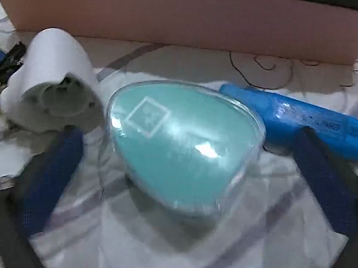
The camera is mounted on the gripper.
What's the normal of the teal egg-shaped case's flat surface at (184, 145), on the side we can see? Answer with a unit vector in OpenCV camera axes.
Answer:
x=-0.11, y=-0.44, z=-0.89
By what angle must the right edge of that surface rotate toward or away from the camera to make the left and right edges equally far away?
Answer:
Turn it 6 degrees away from the camera.
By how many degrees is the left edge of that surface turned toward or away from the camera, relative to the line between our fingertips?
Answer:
5 degrees away.
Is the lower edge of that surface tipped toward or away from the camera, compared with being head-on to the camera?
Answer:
Toward.
